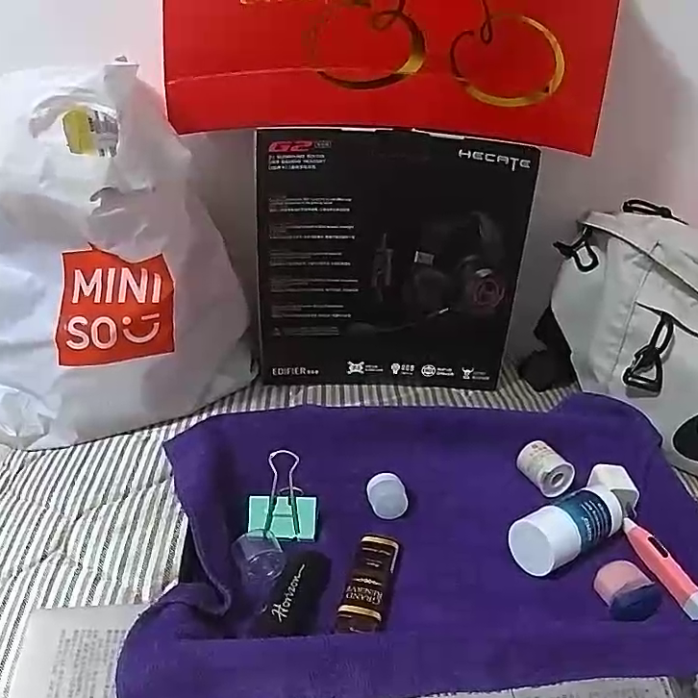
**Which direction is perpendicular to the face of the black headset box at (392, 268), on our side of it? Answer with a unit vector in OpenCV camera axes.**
[0.04, 0.42, -0.90]

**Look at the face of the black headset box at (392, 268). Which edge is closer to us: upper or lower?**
Upper

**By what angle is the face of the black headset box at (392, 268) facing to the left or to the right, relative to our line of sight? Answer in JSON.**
{"direction": "right", "degrees": 6}

